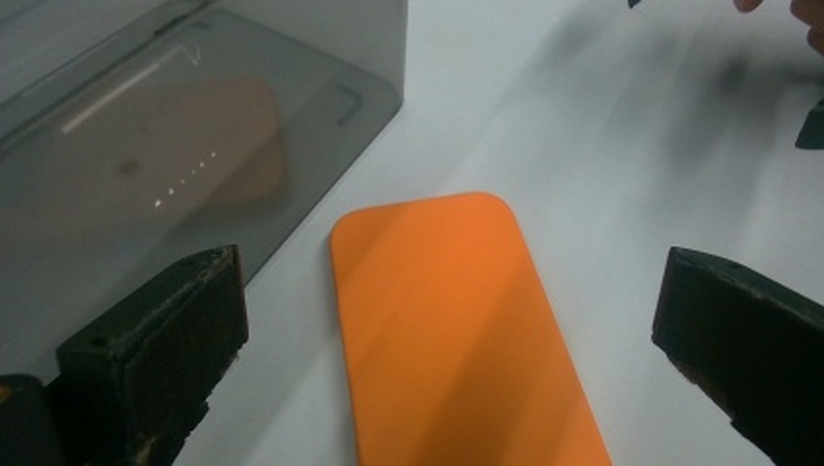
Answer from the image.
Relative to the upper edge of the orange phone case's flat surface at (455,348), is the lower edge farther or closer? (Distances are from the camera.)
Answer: Closer.
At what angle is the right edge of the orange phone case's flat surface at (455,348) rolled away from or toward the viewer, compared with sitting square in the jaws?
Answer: Away by 2°.
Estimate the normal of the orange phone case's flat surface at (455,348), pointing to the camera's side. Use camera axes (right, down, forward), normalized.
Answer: x=0.04, y=-0.50, z=-0.86
